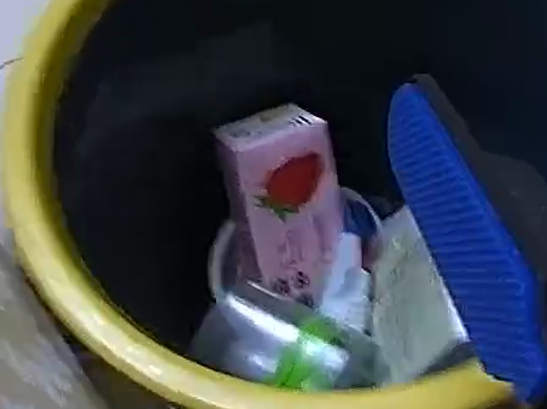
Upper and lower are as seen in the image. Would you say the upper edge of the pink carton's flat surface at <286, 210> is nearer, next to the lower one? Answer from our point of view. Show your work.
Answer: Normal (right, down, forward): (0.32, 0.34, -0.88)
Result: Yep
